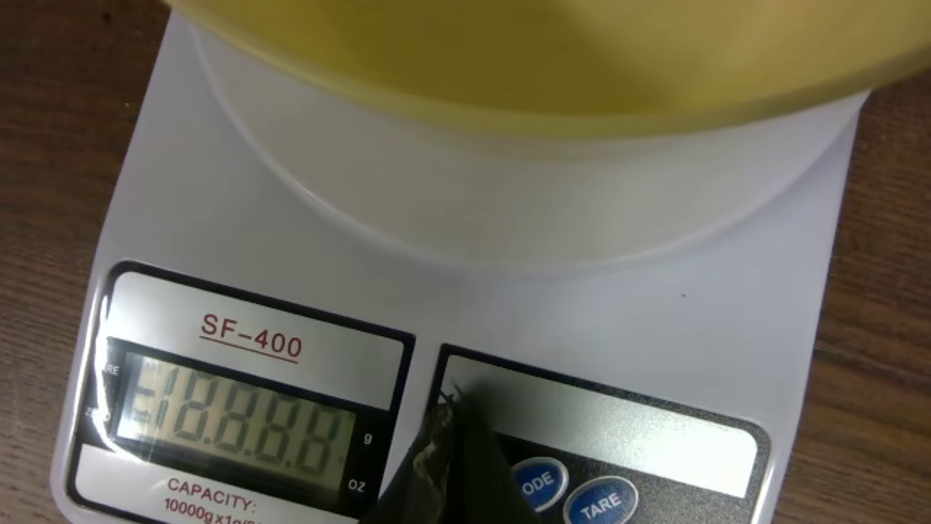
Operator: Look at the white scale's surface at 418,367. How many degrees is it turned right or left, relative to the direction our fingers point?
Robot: 4° left
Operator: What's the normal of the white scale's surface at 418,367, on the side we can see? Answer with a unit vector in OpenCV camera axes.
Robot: x=-0.06, y=0.00, z=-1.00
